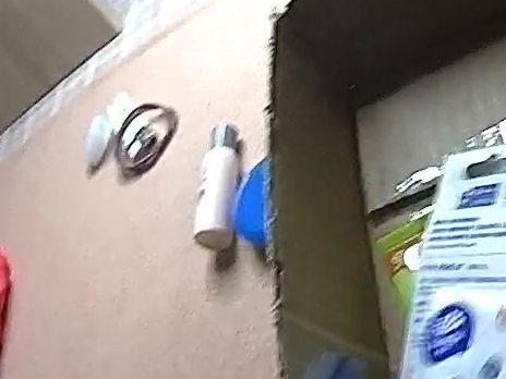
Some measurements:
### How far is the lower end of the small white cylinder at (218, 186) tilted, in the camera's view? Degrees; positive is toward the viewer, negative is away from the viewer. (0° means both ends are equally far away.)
38

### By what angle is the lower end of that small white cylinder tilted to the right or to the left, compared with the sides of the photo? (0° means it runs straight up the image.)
8° left

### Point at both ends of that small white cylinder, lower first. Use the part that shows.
(210, 249) and (227, 123)

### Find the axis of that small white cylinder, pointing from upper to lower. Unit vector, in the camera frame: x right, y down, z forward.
[-0.08, 0.79, -0.61]

